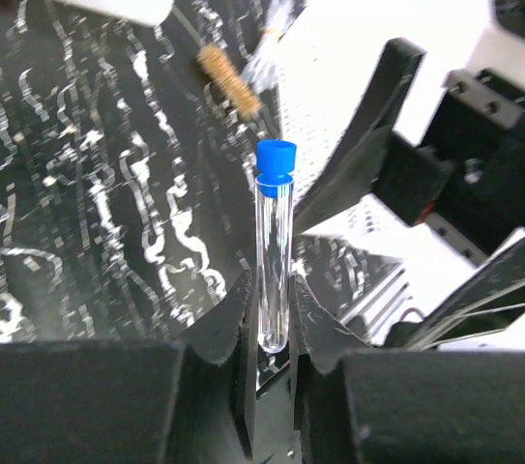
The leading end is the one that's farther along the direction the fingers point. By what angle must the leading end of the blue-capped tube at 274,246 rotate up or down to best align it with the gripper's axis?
turn it down by 73 deg
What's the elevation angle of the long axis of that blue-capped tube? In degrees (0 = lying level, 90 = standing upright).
30 deg
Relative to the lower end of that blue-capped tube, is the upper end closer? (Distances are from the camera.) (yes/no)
yes
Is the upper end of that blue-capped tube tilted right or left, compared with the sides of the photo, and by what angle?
right by 1 deg
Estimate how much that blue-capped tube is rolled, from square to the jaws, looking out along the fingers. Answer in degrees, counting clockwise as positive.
1
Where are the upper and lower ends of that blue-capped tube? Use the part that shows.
276,140 and 272,353
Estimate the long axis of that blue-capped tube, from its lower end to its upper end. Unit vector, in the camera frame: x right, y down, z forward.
[0.00, -0.85, -0.53]
